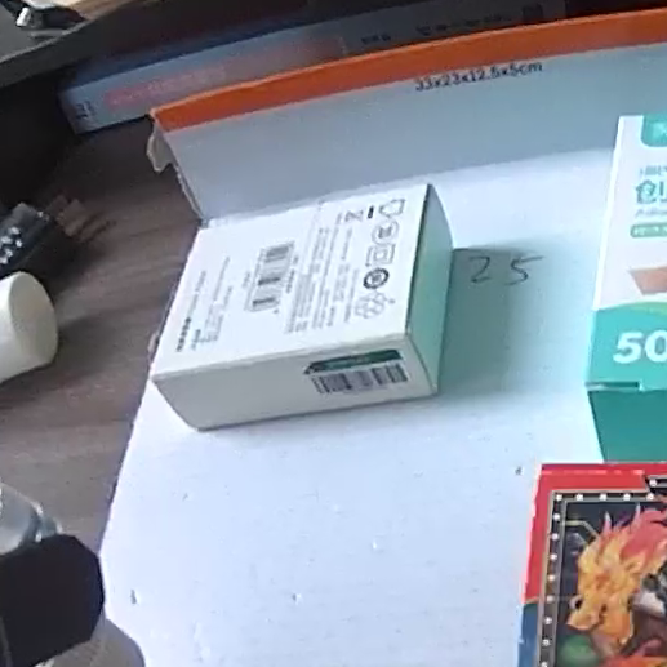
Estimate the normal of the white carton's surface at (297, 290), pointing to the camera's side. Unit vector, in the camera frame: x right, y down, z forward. x=-0.37, y=-0.64, z=-0.67
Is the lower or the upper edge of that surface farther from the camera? Upper.
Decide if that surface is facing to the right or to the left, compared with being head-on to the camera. Left.
